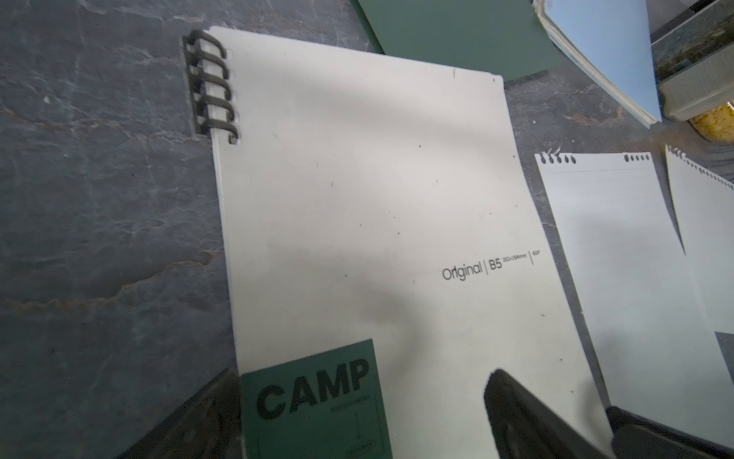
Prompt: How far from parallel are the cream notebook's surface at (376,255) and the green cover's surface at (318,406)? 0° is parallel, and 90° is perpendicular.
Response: 2°.

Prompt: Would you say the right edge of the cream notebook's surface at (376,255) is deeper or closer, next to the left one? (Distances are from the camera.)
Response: Deeper.

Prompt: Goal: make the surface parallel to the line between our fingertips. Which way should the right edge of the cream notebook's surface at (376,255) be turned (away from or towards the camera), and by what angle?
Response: Turn it 21° towards the camera.

